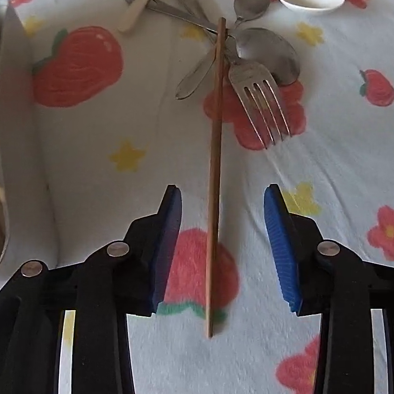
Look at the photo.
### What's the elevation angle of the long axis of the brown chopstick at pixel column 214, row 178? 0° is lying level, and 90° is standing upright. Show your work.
Ends: lower column 208, row 338; upper column 222, row 17
Axis, upper to lower (right, down, forward): x=-0.06, y=0.97, z=-0.24
Up: x=-0.01, y=-0.24, z=-0.97
Result: 0 degrees

